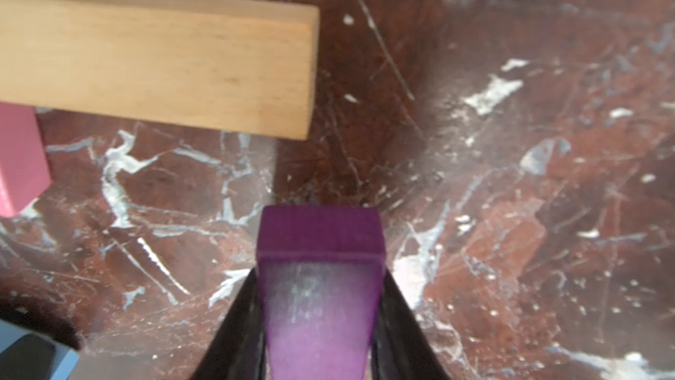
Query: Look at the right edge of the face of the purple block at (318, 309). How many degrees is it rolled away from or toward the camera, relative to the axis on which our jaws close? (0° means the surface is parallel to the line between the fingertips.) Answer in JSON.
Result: {"direction": "toward", "degrees": 1}
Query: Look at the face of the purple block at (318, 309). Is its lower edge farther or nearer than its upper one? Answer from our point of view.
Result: farther
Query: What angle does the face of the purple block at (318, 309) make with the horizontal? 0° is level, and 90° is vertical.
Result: 5 degrees
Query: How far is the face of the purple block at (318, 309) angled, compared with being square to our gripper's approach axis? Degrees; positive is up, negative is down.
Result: -3
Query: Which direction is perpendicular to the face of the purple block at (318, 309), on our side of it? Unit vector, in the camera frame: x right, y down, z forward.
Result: x=0.01, y=0.71, z=-0.71
